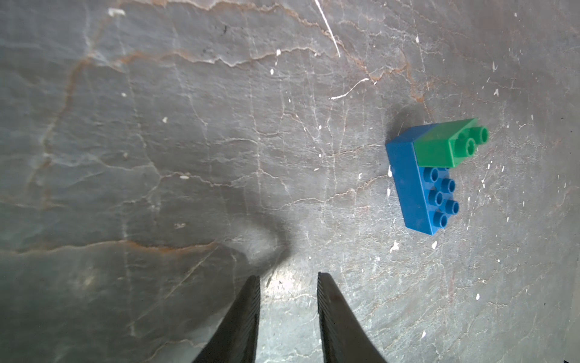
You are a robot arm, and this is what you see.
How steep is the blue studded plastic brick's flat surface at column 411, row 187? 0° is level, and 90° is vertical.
89 degrees.
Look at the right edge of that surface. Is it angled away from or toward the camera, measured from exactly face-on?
Toward the camera.
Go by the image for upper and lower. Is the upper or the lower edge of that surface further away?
The lower edge.
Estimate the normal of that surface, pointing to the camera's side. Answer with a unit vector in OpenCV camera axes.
(-0.81, 0.44, -0.39)
